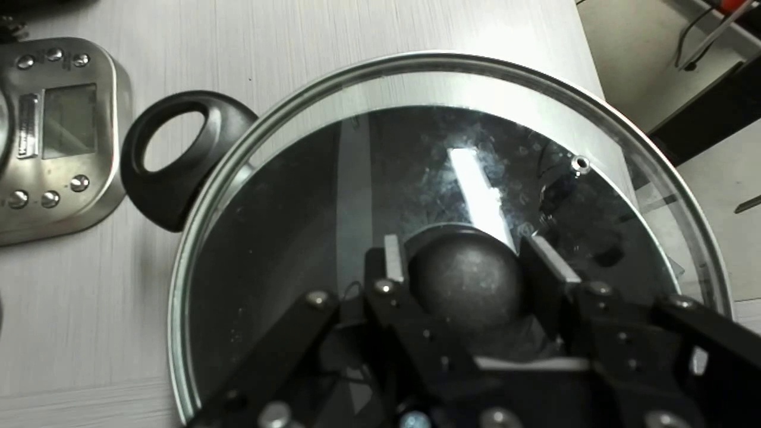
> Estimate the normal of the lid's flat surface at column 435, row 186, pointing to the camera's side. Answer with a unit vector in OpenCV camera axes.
x=-0.03, y=-0.24, z=-0.97
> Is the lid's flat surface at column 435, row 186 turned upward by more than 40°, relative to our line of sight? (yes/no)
no
